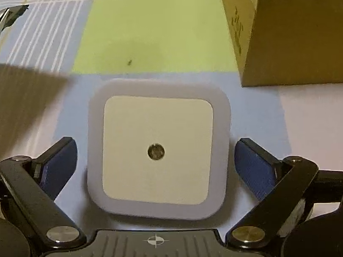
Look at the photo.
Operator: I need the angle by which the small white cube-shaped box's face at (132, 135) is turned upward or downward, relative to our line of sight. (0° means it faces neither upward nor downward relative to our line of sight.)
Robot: down by 4°
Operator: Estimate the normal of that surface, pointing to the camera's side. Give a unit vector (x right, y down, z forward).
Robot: x=-0.02, y=0.05, z=-1.00
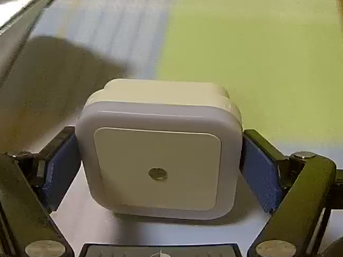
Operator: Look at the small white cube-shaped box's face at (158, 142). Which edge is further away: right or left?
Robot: left
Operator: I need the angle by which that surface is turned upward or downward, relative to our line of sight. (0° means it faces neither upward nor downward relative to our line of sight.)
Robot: down by 33°
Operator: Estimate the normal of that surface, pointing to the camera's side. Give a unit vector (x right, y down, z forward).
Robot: x=-0.12, y=0.51, z=-0.85
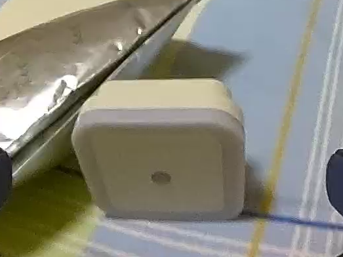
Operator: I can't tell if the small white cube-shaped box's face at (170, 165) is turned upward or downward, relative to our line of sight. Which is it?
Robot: down
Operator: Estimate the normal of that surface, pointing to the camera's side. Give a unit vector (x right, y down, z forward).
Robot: x=-0.12, y=0.67, z=-0.73
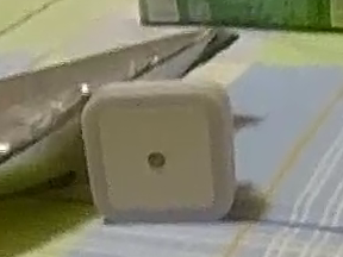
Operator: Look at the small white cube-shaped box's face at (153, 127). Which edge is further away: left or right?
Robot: left
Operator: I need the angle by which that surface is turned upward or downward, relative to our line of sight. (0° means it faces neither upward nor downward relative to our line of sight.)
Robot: down by 20°
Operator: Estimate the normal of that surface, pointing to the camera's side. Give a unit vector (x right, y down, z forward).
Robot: x=-0.20, y=0.33, z=-0.92
